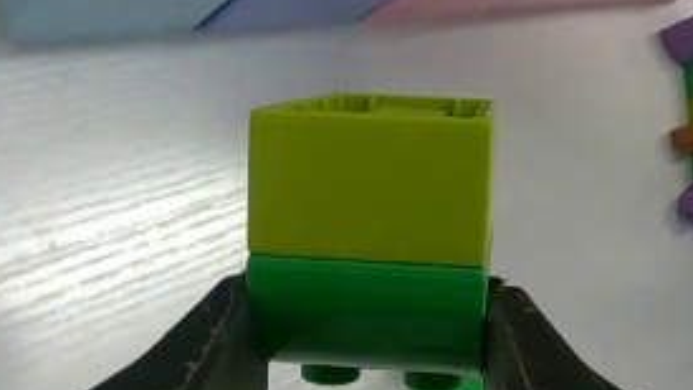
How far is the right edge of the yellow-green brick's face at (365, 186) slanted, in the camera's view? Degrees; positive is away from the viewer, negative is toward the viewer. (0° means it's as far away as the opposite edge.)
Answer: -8
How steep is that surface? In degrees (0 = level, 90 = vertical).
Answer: 43 degrees
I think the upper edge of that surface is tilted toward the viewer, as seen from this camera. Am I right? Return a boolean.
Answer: True
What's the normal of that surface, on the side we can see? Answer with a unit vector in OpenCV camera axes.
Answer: [-0.16, 0.15, -0.98]
